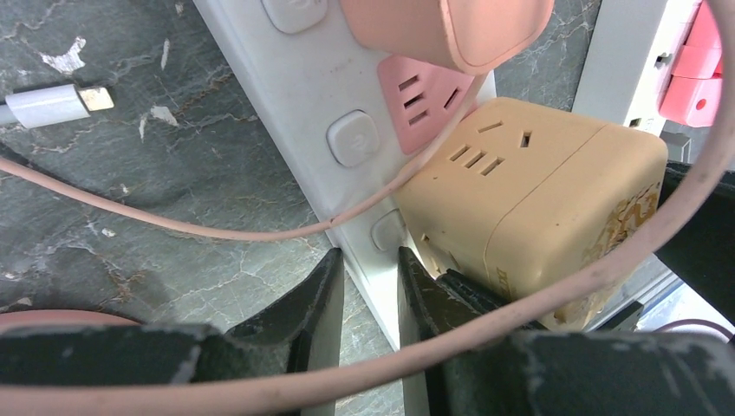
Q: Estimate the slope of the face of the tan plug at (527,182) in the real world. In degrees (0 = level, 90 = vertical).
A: 89 deg
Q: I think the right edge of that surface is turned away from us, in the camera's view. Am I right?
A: no
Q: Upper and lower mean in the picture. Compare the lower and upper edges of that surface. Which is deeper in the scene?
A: upper
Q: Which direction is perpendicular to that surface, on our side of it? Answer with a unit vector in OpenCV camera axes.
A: (-0.41, -0.66, -0.63)
